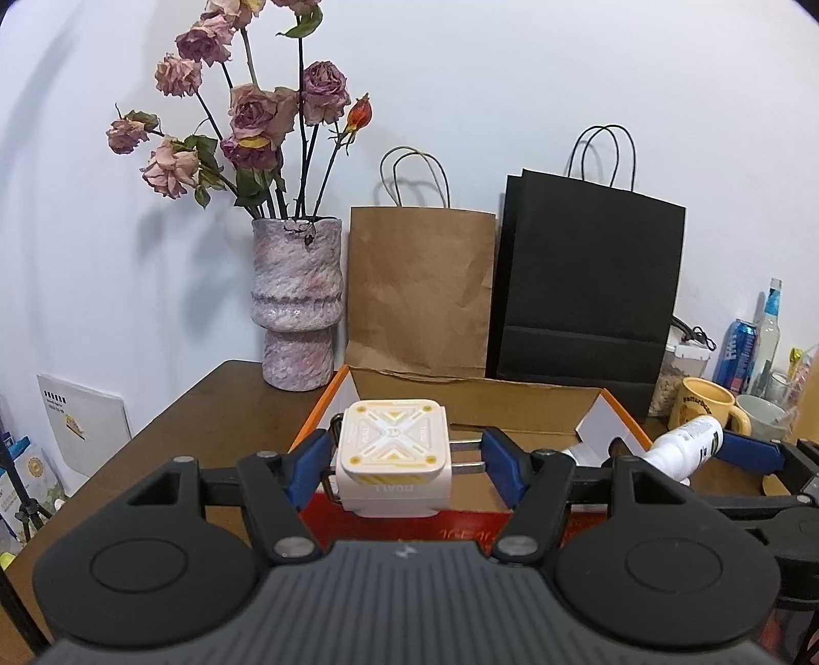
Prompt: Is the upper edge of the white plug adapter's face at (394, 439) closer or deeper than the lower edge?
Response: Deeper

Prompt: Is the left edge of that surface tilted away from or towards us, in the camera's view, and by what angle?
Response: 4° away

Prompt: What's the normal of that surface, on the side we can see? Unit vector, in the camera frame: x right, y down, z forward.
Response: x=-0.03, y=-0.87, z=-0.49

